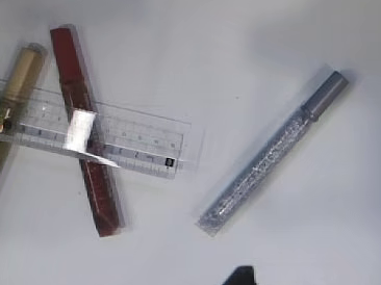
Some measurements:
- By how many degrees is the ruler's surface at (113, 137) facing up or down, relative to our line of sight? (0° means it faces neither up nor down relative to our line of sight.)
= up by 1 degree
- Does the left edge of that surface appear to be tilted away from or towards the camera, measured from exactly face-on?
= away
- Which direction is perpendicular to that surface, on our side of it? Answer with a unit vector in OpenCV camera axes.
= [-0.27, -0.01, -0.96]
